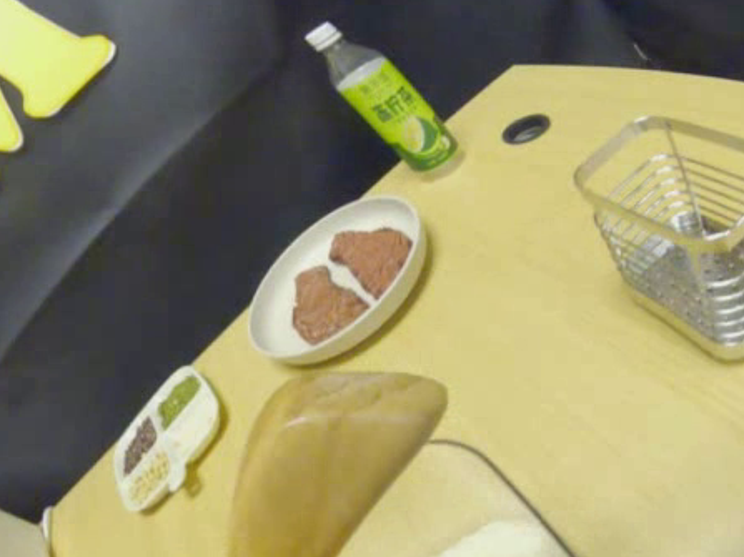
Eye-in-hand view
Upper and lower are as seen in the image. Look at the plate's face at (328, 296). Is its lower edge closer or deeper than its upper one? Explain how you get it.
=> Normal (right, down, forward): x=-0.61, y=-0.57, z=-0.55
Result: Closer
